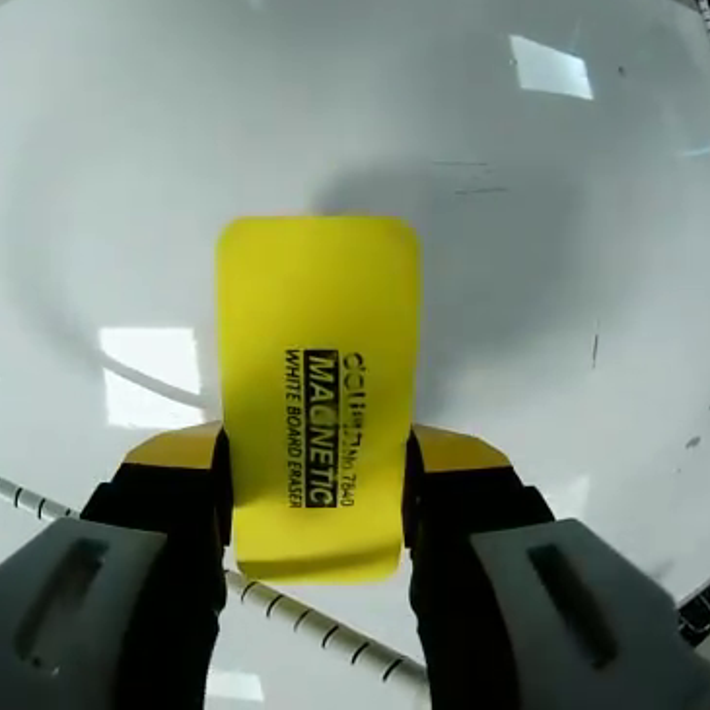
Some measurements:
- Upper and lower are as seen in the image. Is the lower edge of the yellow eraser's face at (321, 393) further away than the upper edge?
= Yes.
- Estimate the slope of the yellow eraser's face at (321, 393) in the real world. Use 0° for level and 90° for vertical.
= 1 degree.
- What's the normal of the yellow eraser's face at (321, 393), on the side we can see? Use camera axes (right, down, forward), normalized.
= [0.08, 0.24, -0.97]
